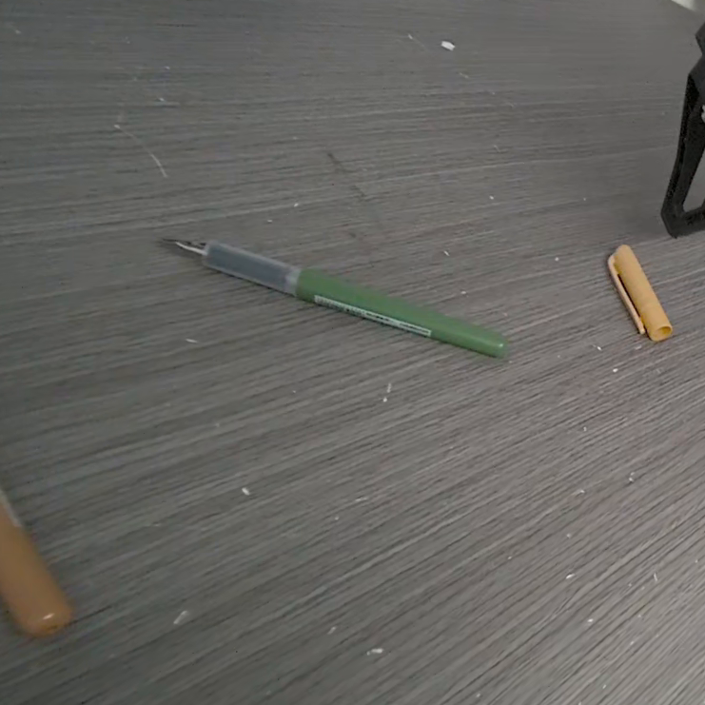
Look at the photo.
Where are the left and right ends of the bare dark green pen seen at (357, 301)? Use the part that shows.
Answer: (162, 239) and (506, 348)
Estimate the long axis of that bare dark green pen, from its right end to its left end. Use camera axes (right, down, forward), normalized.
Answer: x=-0.94, y=-0.28, z=0.18
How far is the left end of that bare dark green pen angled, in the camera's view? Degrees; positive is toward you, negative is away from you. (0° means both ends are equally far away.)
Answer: -12
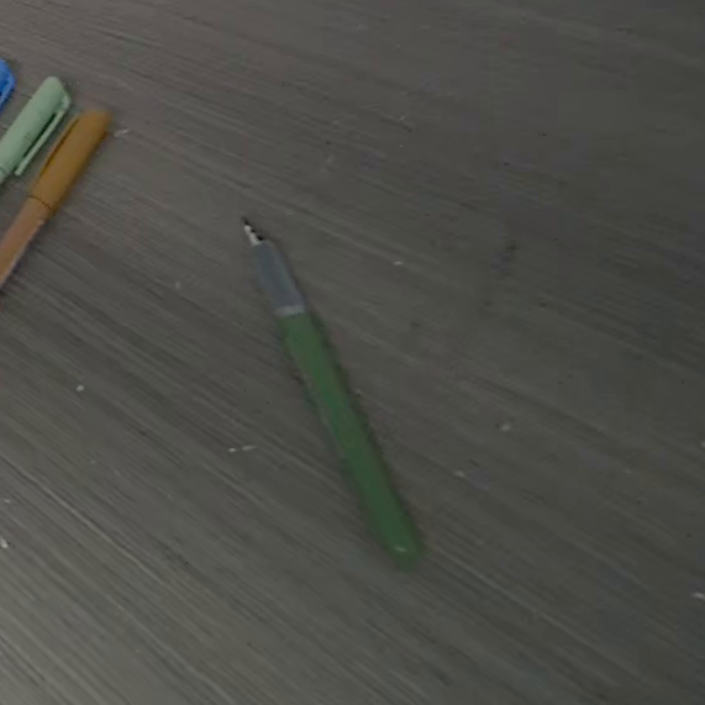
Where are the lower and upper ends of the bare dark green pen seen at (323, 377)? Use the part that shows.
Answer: (412, 565) and (249, 221)
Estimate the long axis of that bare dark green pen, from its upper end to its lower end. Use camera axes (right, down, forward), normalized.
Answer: x=0.31, y=0.90, z=-0.31
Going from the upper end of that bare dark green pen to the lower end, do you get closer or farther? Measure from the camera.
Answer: Closer.
